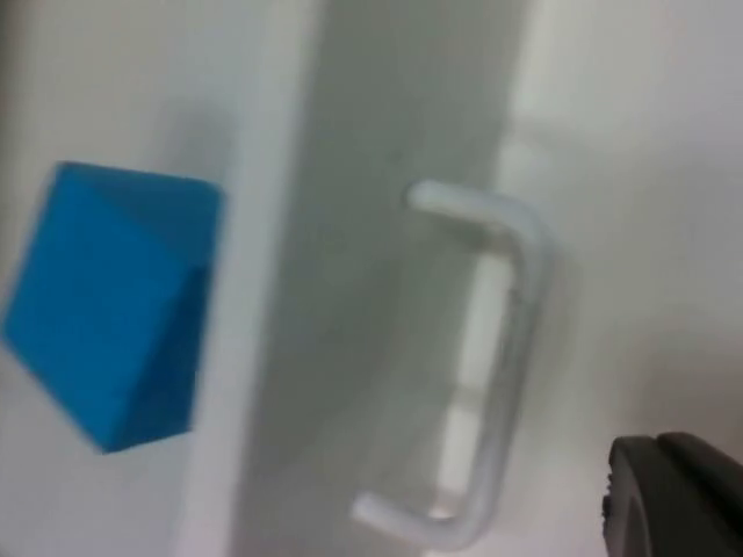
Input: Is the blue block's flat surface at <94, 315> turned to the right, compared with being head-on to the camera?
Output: No
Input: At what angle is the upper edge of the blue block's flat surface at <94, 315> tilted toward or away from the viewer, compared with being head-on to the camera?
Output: 0 degrees
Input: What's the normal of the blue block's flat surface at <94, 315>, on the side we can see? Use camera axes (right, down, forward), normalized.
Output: [-0.56, -0.04, -0.82]
